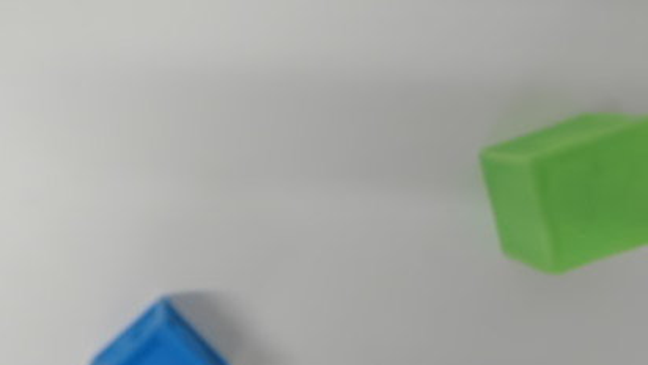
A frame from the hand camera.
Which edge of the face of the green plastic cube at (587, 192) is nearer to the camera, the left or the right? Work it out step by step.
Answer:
Normal (right, down, forward): [0.18, 0.08, -0.98]
Result: The left edge.
